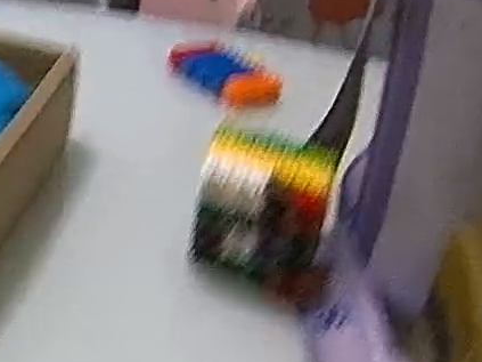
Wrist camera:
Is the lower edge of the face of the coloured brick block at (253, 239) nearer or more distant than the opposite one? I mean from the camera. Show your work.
Normal (right, down, forward): (-0.22, 0.59, -0.78)
Result: more distant
